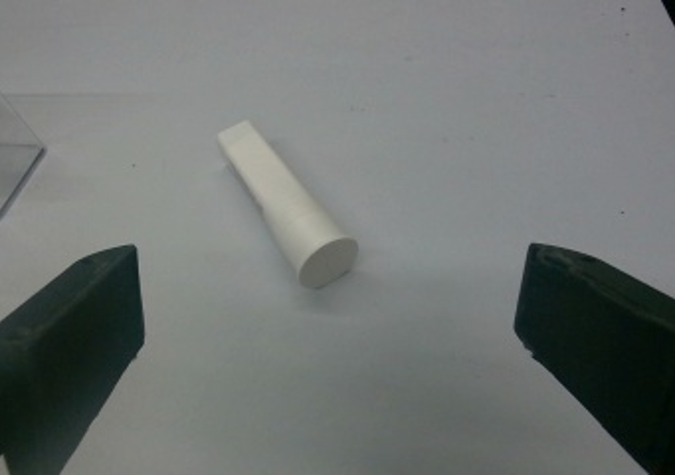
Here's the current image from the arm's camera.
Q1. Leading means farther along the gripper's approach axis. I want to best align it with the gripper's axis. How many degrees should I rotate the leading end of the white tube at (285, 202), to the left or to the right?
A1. turn it 30° to the right

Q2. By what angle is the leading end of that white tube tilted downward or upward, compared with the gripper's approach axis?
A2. 31° upward

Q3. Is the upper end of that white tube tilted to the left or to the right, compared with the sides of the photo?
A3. to the left

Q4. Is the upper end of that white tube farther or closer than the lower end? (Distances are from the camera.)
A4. farther

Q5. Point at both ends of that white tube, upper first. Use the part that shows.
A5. (230, 124) and (338, 279)

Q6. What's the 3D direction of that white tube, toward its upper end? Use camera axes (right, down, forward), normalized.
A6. x=-0.51, y=-0.68, z=0.52

